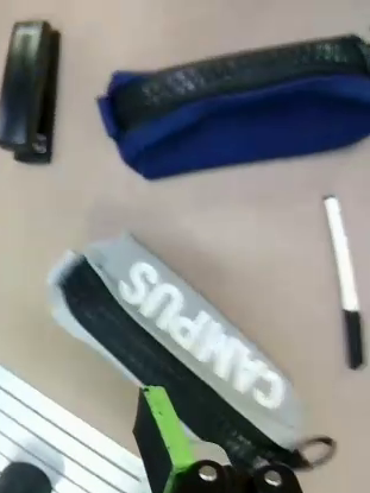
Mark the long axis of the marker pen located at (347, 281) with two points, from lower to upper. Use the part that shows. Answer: (356, 369) and (328, 196)
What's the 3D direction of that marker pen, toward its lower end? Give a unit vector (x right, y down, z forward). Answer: (0.26, 0.97, 0.04)
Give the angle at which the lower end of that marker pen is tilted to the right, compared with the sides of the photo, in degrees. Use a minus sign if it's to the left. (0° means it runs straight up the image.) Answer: 9
